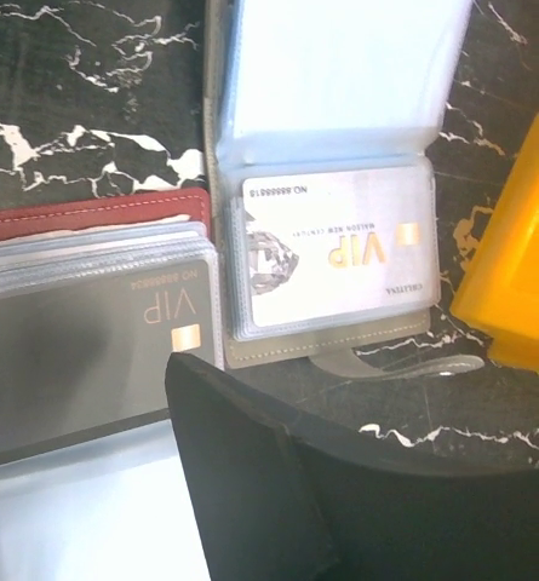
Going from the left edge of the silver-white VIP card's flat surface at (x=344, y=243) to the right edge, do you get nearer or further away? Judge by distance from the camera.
further away

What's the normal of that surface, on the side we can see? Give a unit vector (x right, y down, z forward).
[0.63, 0.05, -0.77]

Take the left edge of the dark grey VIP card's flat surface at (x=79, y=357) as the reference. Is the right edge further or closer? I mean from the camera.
further

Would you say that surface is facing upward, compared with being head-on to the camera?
nope

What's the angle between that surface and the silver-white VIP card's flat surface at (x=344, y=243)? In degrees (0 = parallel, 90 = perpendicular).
4°

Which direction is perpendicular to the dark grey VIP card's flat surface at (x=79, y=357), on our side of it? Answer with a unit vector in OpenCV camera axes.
[0.64, 0.11, -0.76]

